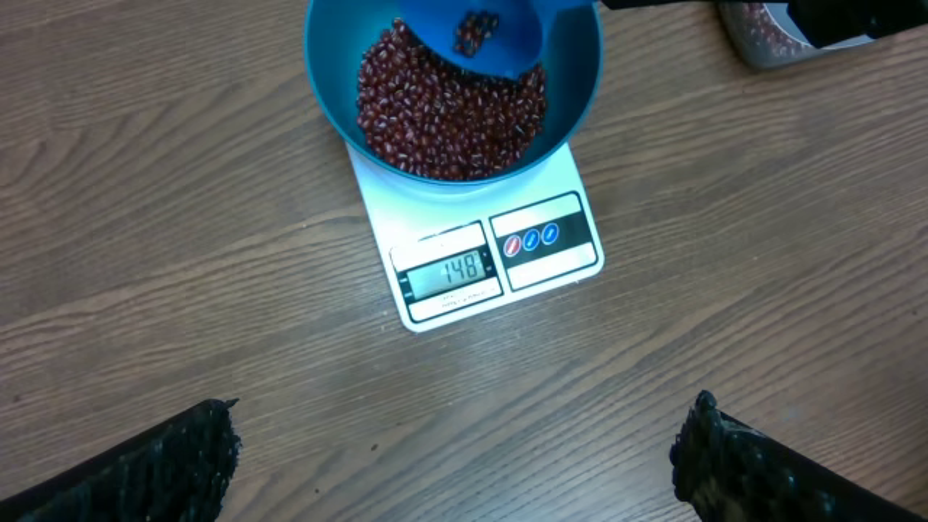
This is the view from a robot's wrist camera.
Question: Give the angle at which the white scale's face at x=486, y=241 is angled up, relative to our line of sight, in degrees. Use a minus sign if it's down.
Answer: 4

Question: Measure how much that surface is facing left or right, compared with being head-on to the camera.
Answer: right by 7°

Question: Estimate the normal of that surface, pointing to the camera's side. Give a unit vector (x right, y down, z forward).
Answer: (0.07, -0.03, -1.00)

